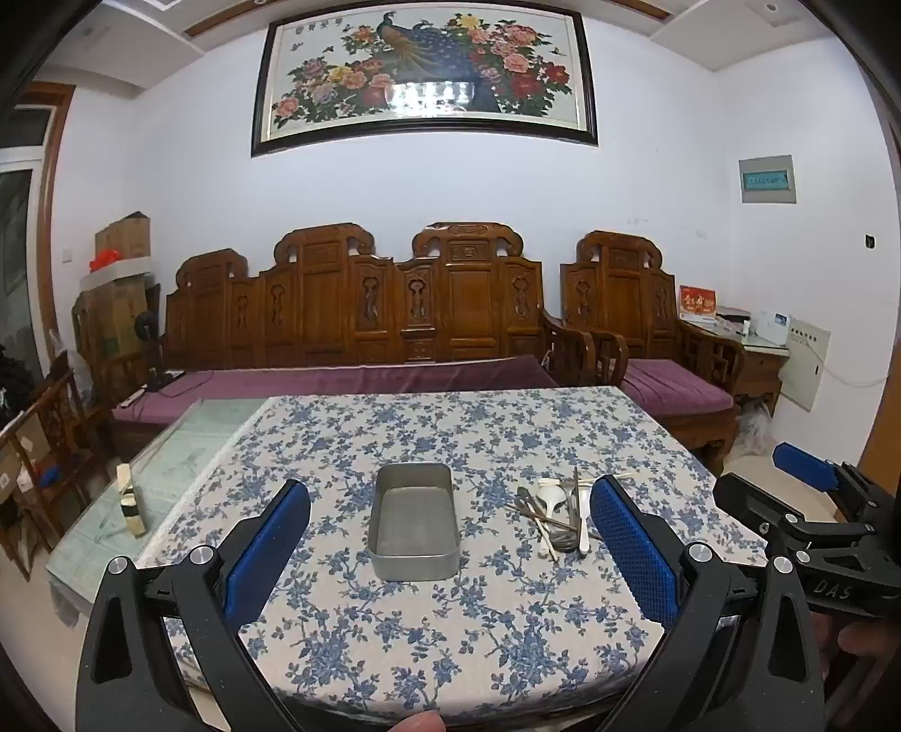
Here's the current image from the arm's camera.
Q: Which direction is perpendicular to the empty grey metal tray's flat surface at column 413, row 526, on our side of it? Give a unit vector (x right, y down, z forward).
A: x=-0.01, y=-0.94, z=-0.34
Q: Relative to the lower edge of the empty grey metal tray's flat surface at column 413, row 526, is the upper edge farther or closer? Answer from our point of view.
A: farther
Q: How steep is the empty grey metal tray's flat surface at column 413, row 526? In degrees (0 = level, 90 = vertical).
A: 0 deg
